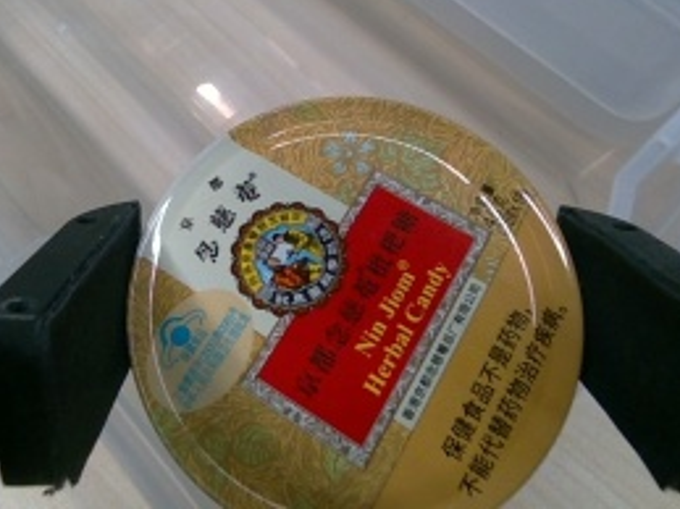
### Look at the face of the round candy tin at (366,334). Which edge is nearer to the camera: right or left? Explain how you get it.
Normal (right, down, forward): [0.10, -0.09, -0.99]
Result: the left edge

